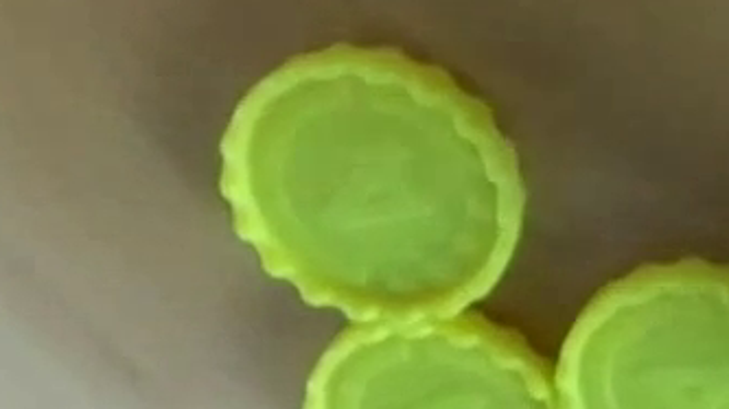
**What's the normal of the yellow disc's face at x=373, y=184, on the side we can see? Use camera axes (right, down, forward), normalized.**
[-0.35, 0.46, -0.81]

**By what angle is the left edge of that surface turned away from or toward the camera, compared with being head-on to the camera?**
away by 23 degrees

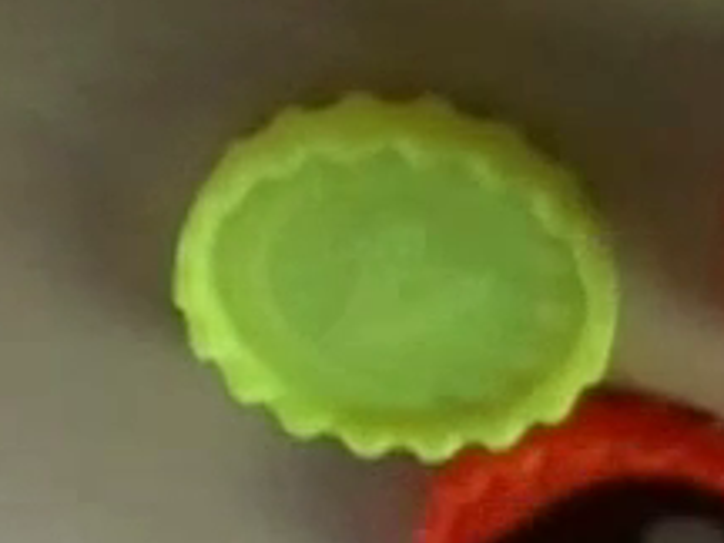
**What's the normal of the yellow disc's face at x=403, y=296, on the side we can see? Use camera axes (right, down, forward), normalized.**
[-0.13, 0.68, -0.72]

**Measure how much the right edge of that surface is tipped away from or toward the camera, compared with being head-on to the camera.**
toward by 9 degrees

